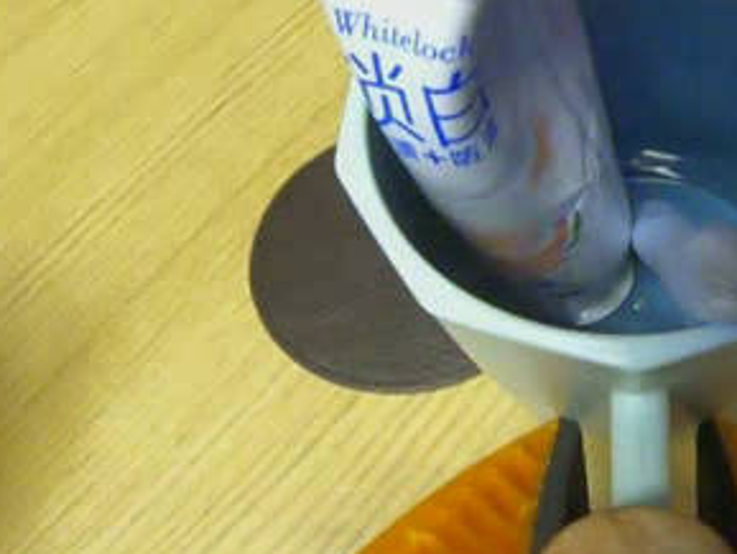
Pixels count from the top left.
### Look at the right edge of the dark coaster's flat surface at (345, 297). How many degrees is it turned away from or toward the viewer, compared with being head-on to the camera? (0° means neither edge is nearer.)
toward the viewer by 21 deg

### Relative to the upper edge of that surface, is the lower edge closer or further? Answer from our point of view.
closer

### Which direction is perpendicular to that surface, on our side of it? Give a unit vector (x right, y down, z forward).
(-0.31, -0.39, -0.87)

